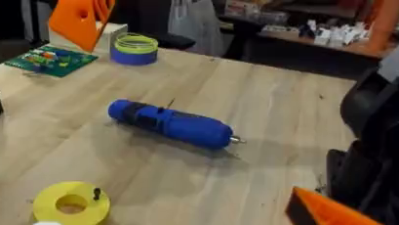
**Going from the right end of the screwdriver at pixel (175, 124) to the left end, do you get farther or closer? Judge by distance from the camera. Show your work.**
Ends: left (108, 107); right (244, 142)
Axis, right to left (right, down, forward): x=-0.94, y=-0.24, z=0.25
Result: Farther

